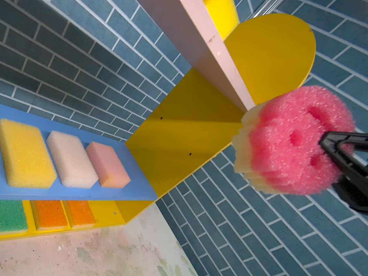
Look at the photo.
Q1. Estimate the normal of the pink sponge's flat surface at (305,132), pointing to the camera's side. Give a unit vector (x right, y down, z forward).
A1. [0.45, -0.18, -0.87]

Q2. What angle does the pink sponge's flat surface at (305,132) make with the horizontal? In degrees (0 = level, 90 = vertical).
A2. 54°

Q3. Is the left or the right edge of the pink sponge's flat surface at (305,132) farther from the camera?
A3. right

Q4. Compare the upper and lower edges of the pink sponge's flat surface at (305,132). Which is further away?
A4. upper

